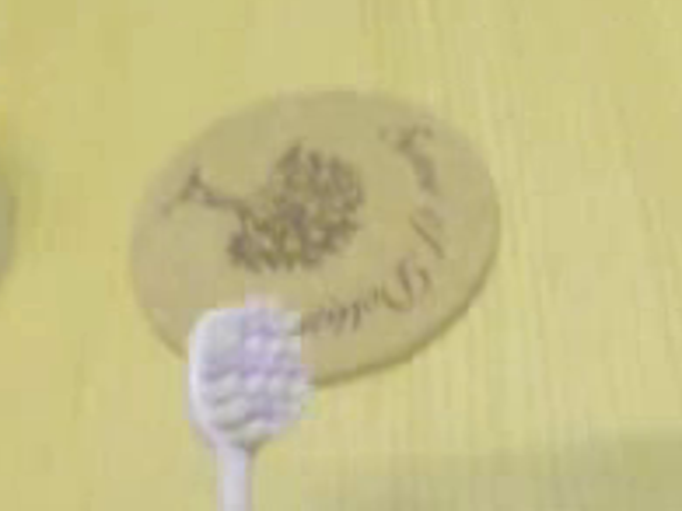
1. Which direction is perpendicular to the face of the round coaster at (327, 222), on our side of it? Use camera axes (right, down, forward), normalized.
[-0.17, -0.59, -0.79]
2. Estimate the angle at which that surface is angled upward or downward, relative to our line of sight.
39° upward
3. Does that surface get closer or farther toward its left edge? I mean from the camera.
Farther
